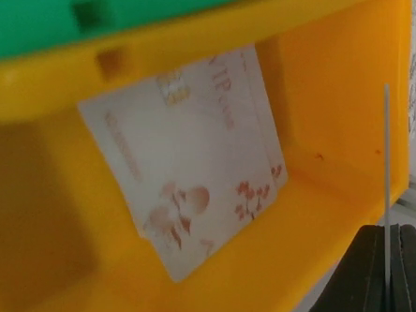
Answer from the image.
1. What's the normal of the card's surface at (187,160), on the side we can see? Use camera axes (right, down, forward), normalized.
(0.57, 0.31, -0.76)
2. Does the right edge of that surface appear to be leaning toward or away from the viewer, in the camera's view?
away
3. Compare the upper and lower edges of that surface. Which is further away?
lower
